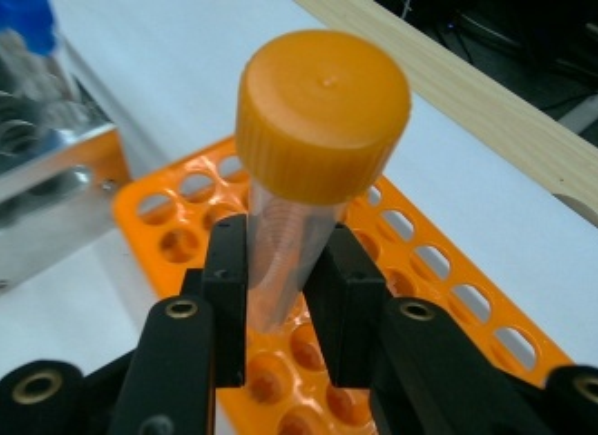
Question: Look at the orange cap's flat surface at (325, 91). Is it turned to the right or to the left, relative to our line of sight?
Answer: To the right

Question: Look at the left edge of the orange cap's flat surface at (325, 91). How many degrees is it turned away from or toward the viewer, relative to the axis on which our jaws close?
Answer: Away from the viewer by 1 deg

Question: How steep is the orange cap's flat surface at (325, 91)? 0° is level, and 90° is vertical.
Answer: 8 deg

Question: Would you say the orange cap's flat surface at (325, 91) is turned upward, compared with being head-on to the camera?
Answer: Yes

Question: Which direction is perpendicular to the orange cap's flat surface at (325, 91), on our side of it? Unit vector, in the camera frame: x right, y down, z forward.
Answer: (0.13, -0.40, -0.91)

